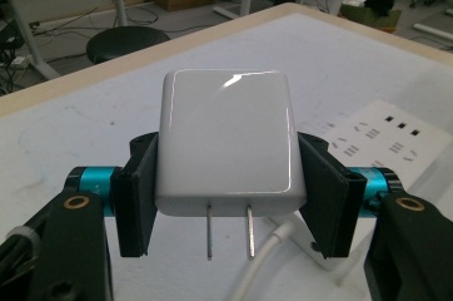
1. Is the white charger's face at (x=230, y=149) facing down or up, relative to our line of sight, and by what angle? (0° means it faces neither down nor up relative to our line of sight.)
26° up
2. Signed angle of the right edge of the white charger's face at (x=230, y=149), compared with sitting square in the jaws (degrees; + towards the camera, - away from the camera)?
0
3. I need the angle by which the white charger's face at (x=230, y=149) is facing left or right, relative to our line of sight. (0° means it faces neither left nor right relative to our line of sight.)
6° right
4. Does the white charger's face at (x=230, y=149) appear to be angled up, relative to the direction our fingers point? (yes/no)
yes
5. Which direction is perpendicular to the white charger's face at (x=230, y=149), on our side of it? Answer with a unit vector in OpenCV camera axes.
(0.08, -0.44, -0.90)
